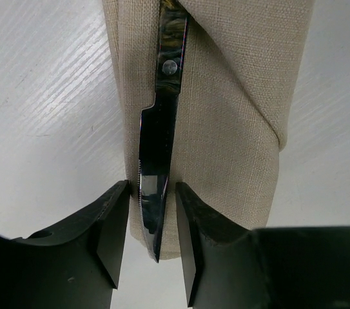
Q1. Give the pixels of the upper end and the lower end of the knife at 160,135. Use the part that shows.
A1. 176,0 and 144,260

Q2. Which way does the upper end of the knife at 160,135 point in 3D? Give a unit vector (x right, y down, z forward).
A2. [0.14, -0.94, -0.31]

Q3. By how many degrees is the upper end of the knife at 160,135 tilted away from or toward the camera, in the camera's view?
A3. 18° toward the camera

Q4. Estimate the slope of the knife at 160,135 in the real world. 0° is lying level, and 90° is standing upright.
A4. 12°

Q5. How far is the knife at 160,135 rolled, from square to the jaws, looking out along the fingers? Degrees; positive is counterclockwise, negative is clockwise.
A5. -9

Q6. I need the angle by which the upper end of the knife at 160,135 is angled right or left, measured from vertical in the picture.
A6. 7° right

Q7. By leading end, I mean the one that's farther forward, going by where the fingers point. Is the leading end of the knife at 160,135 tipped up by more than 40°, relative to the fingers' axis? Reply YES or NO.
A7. YES

